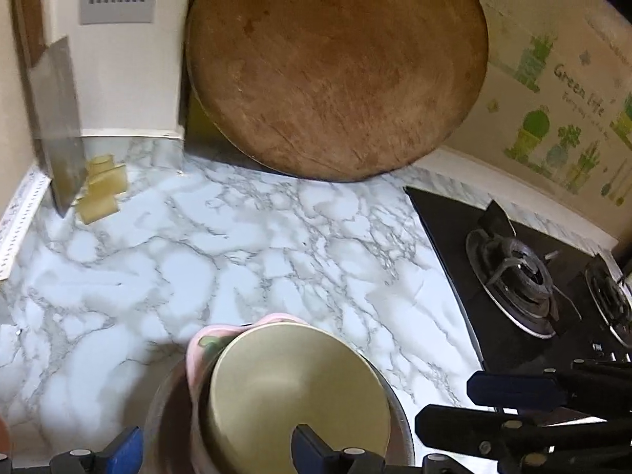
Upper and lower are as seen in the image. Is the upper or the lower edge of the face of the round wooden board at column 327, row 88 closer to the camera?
The upper edge.
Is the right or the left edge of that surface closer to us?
The left edge.
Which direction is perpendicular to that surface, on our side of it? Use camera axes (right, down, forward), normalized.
[0.22, 0.73, -0.65]
